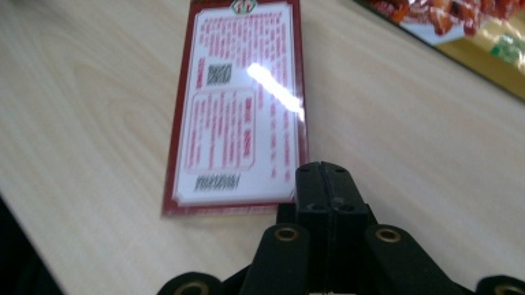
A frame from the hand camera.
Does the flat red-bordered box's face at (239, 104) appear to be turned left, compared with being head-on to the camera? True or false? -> true
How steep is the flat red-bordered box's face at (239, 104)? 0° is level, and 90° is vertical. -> 2°
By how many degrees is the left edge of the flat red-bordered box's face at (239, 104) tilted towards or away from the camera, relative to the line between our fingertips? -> 6° away from the camera
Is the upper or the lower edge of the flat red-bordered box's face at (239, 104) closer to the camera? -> the lower edge
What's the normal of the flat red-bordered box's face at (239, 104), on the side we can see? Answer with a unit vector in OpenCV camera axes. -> [-0.18, -0.40, -0.90]
